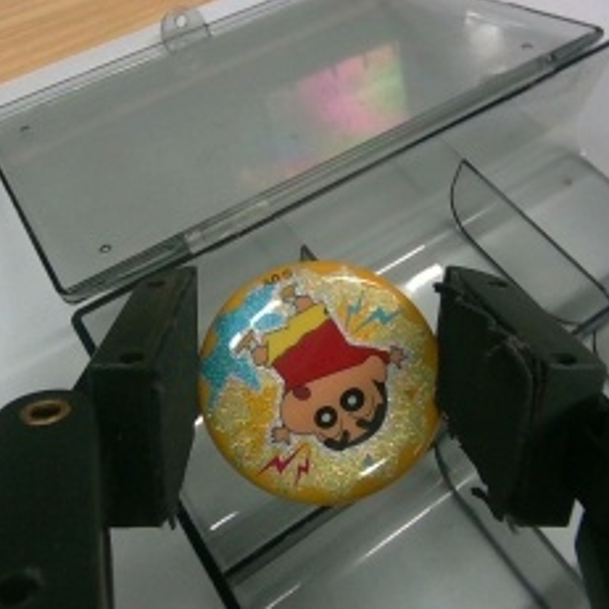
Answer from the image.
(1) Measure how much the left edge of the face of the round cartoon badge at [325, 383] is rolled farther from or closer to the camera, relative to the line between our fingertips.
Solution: farther from the camera by 2°
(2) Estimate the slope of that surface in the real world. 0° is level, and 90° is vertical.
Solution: 3°
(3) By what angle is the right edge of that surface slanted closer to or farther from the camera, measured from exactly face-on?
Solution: farther from the camera by 4°
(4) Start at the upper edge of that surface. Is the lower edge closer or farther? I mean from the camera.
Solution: closer
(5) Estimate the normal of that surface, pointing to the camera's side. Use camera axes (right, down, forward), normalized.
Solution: (0.03, -0.43, -0.90)
